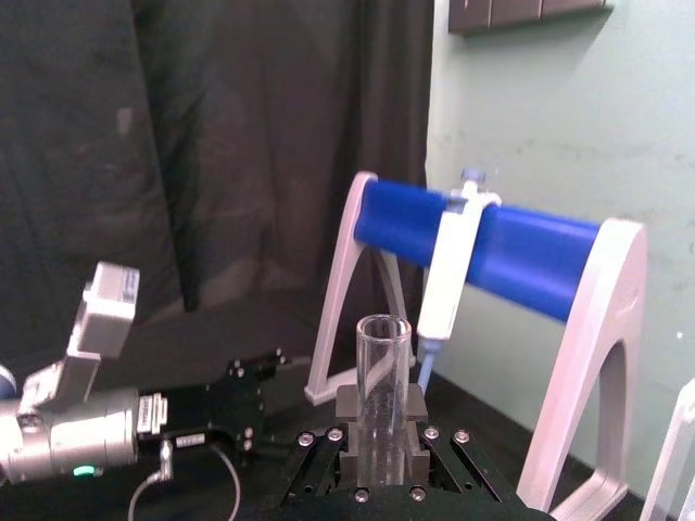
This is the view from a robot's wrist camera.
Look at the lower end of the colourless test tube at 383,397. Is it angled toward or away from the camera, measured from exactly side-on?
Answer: Away from the camera
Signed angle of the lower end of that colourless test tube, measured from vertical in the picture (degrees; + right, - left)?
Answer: -3
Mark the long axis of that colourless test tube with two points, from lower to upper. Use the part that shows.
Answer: 378,487 and 388,315
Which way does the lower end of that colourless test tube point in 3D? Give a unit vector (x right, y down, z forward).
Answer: [-0.04, 0.99, 0.17]
